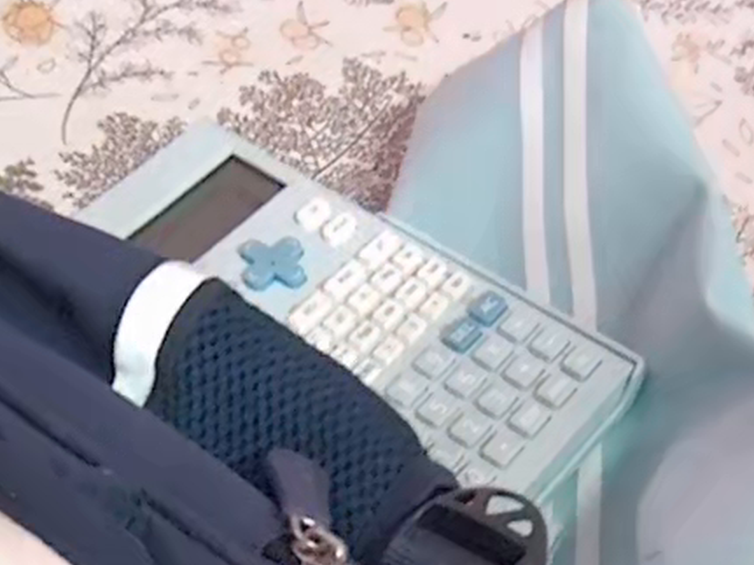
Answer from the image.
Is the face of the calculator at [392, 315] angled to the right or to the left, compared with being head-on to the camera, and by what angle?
3 deg right
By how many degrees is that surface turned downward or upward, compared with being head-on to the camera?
49 deg up
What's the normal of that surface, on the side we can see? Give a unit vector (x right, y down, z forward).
x=0.02, y=-0.77, z=-0.63
